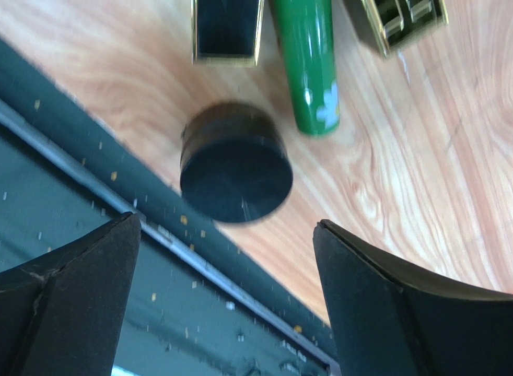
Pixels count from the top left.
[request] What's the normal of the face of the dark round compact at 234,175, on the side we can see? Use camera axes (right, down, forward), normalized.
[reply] [0.13, 0.57, -0.81]
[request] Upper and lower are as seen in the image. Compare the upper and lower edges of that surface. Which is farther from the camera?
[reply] The lower edge
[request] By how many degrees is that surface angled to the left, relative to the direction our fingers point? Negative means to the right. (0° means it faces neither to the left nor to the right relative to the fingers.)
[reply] -4
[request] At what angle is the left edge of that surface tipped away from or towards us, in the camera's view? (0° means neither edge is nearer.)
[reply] Towards us by 5°
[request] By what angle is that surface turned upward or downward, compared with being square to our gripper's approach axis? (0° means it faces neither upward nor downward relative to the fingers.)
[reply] Upward by 16°
